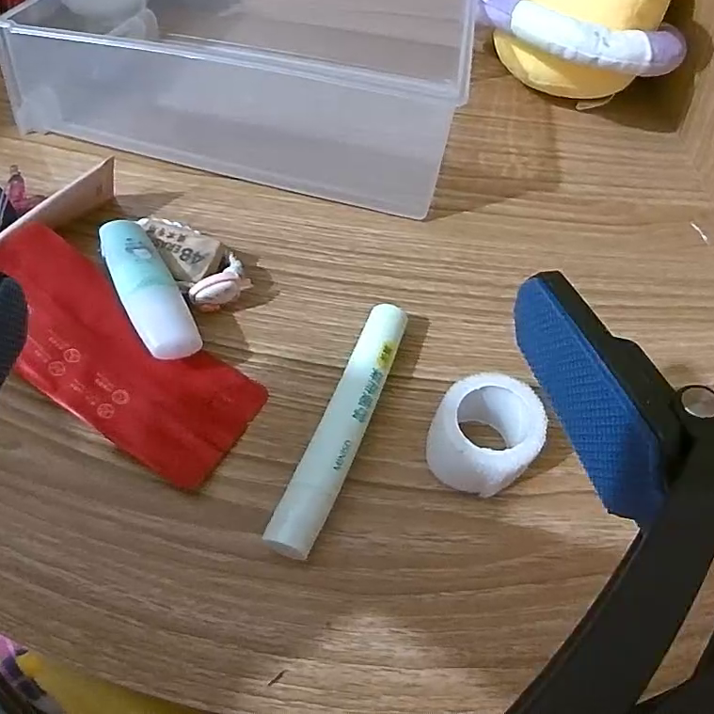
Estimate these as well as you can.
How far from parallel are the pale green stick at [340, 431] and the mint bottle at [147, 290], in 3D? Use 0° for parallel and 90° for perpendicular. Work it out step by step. Ends: upper [392, 304]; lower [281, 554]
Axis, lower to upper (right, down, forward): (0.31, -0.77, 0.56)
Other ends: upper [111, 221]; lower [184, 359]
Other axis, lower to upper: (-0.59, -0.74, 0.32)
Result: 55°
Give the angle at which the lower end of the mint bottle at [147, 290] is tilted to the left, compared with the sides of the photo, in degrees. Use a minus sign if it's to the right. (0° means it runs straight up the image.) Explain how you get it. Ends: lower [184, 359]; upper [111, 221]
Result: -28
